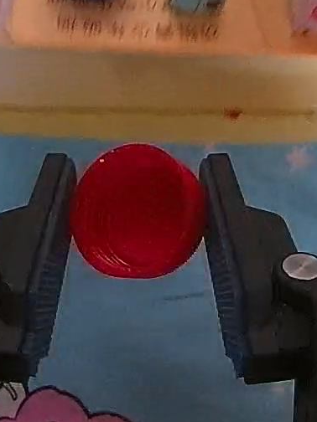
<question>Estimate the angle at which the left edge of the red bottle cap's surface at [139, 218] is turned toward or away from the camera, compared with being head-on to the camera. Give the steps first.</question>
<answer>Normal (right, down, forward): x=-0.01, y=0.00, z=-1.00
Result: 3 degrees away</answer>
